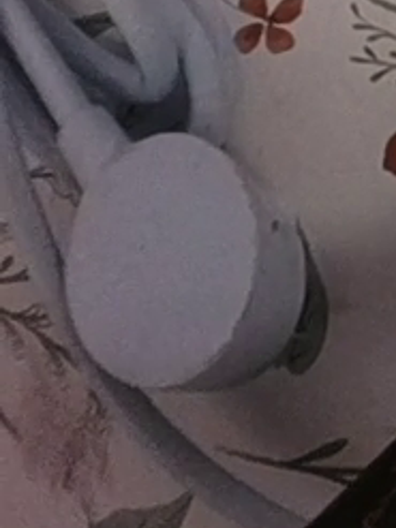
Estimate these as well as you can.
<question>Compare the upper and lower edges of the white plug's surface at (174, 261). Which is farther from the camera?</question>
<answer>Upper.</answer>
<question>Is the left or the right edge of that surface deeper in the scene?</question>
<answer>Left.</answer>
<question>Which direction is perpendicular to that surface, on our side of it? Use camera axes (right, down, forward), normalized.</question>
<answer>[-0.55, -0.13, -0.82]</answer>
